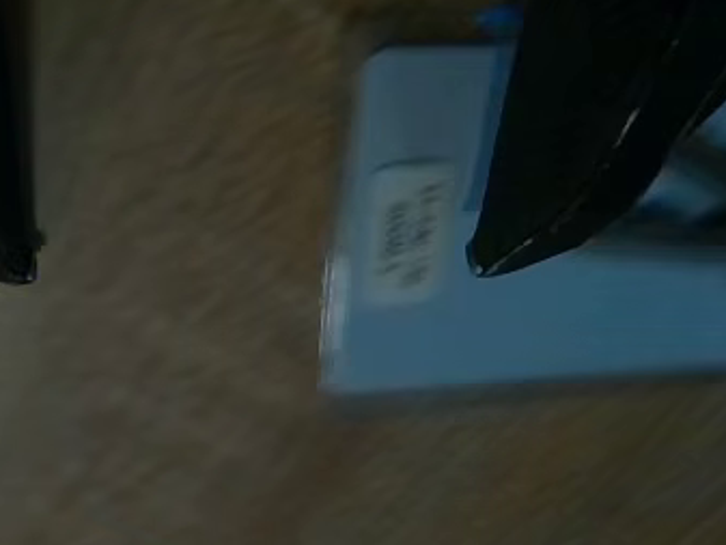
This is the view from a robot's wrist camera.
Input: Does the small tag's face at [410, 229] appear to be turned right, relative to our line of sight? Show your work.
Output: Normal (right, down, forward): x=0.27, y=0.46, z=-0.85
Result: yes
